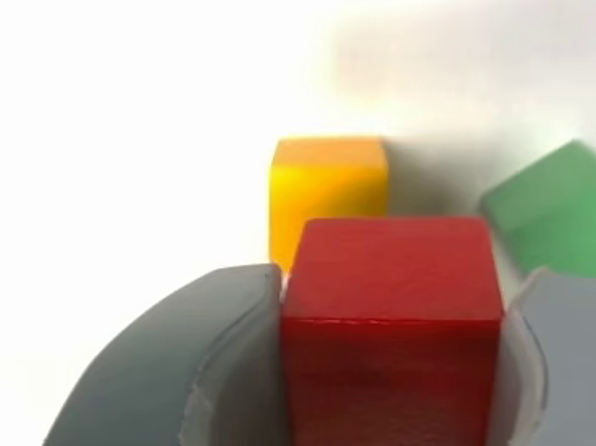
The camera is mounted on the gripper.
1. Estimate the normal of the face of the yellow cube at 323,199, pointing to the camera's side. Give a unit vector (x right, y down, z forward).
(-0.03, 0.34, -0.94)
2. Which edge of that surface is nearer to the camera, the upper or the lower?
Upper
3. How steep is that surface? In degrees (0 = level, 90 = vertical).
2°
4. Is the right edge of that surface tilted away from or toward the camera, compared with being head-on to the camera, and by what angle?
0°
